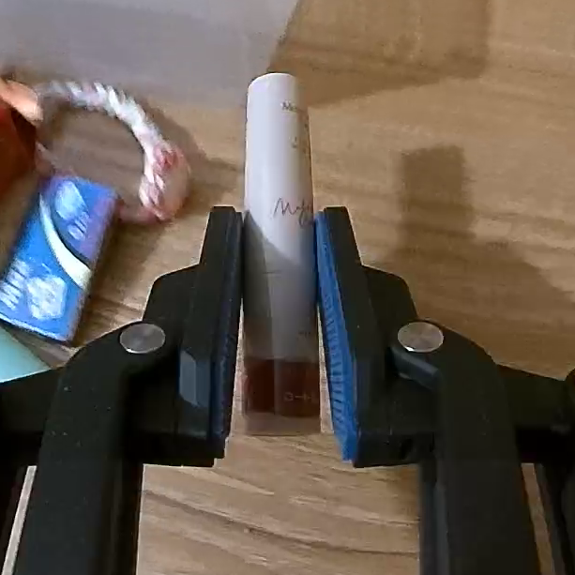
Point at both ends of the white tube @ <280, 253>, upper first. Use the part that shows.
<274, 74> and <284, 431>

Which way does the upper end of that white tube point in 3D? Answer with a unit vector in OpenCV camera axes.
[-0.03, -0.94, 0.34]

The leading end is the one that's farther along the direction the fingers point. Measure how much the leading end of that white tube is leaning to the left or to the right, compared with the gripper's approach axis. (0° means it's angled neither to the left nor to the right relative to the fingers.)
to the left by 1 degree

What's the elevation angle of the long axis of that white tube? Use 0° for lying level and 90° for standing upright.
4 degrees

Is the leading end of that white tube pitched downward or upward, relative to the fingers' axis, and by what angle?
upward by 36 degrees

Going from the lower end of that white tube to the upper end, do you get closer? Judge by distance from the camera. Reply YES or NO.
NO

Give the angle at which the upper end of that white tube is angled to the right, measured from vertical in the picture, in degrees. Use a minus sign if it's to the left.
-2

